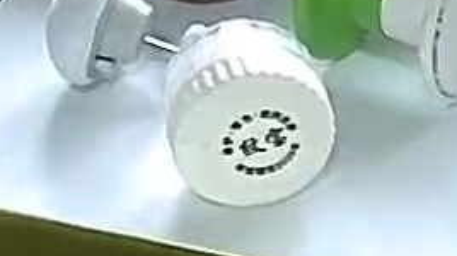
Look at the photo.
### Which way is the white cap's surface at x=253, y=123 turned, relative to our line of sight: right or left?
right

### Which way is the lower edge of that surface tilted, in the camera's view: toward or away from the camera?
away

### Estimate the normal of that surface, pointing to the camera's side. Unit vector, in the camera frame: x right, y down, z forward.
x=0.14, y=0.52, z=-0.84

